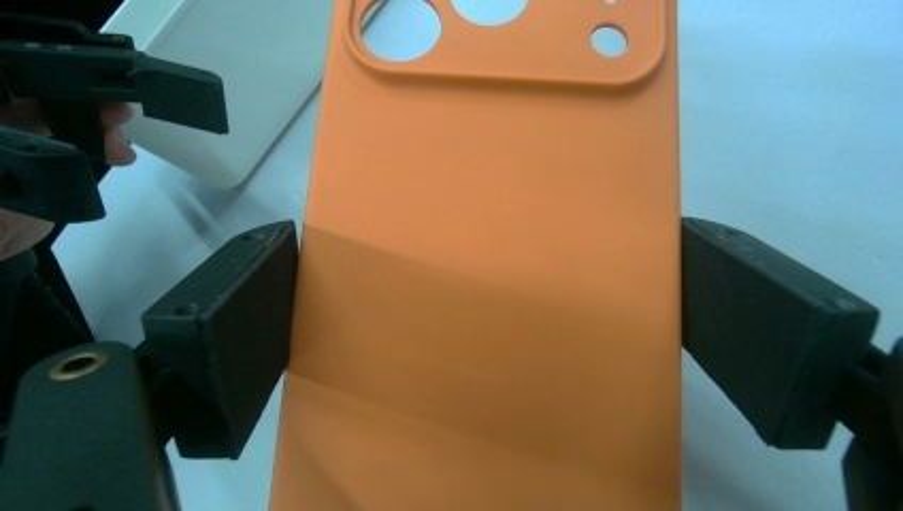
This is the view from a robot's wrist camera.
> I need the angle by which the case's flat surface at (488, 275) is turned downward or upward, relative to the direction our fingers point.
23° up
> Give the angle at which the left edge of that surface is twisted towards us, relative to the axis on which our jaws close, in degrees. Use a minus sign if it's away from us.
-1
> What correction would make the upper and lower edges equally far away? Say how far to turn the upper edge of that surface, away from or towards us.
turn it 2° towards us
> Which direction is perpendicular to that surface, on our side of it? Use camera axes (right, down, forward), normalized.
(-0.02, -0.08, -1.00)
